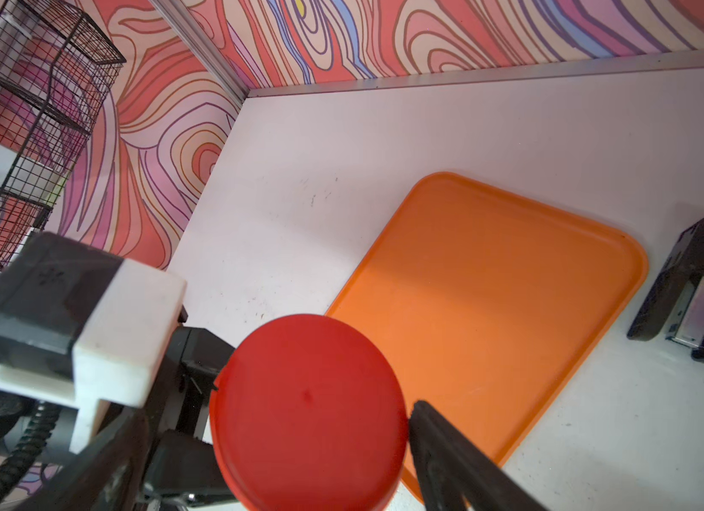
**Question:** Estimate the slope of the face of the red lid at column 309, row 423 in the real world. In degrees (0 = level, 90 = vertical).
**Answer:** 36°

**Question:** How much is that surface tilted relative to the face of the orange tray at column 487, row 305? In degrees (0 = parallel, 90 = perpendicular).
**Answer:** 36°

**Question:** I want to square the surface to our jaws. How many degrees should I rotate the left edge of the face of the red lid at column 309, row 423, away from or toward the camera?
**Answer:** Turn it 2° away from the camera

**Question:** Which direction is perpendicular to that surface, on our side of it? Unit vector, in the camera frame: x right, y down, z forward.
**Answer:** x=0.23, y=-0.58, z=-0.78

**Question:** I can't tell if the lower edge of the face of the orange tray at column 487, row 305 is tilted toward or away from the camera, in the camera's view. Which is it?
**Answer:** Toward

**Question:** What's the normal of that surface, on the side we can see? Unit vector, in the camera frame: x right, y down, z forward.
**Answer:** x=-0.33, y=-0.33, z=-0.88

